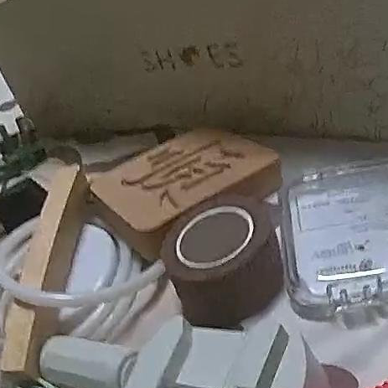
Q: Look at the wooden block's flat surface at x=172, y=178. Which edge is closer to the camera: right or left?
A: The right edge
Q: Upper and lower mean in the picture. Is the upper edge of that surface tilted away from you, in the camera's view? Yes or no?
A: Yes
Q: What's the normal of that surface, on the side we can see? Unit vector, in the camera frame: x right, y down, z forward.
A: x=-0.19, y=-0.81, z=-0.55
